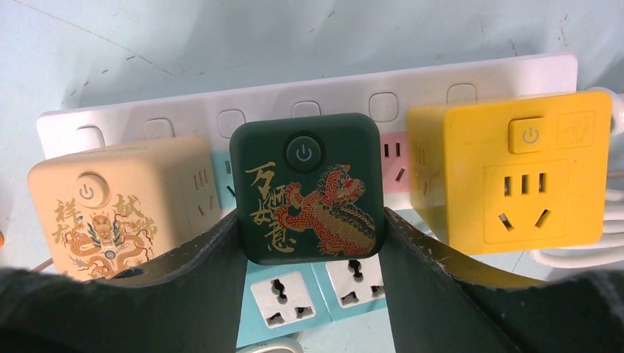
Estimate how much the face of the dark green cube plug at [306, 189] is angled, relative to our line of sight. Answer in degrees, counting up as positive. -9
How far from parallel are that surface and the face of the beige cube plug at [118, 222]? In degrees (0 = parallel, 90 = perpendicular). 6 degrees
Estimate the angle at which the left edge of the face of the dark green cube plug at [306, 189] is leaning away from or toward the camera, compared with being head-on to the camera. Away by 4 degrees
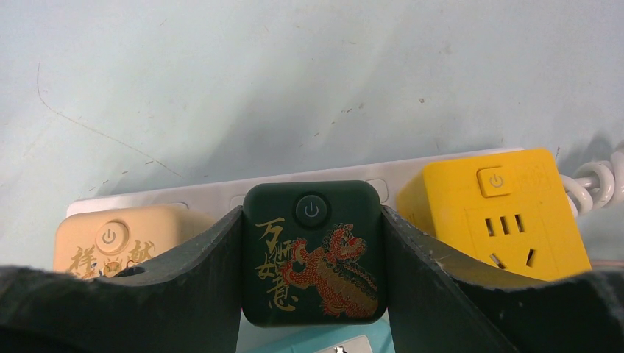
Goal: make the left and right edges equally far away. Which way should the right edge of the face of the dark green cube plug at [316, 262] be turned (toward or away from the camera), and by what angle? Turn it away from the camera by 1 degree
